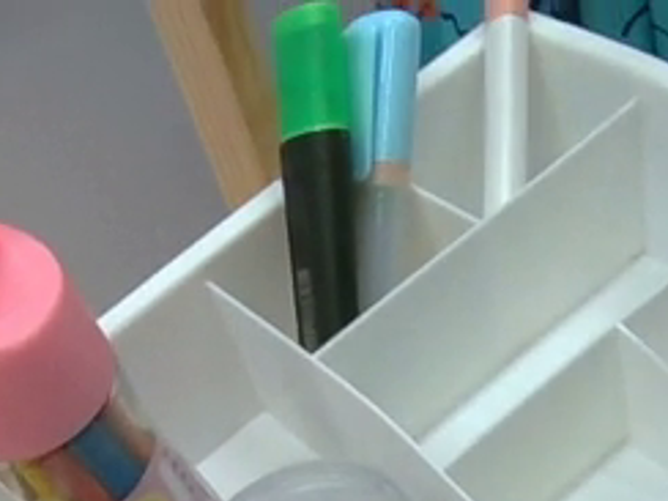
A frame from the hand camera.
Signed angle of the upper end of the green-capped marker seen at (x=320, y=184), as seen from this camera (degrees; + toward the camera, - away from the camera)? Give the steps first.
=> Ends: upper (x=307, y=2); lower (x=331, y=347)
Axis, lower to upper (right, down, forward): [-0.07, -0.99, 0.08]
Result: -8
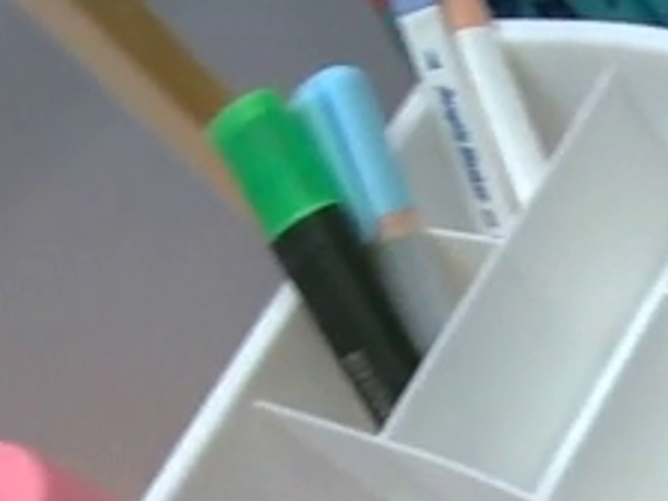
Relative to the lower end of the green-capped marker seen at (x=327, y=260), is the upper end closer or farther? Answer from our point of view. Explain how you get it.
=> Ends: upper (x=242, y=95); lower (x=404, y=410)
Axis, lower to upper (right, down, forward): [-0.42, -0.88, 0.22]
Result: farther
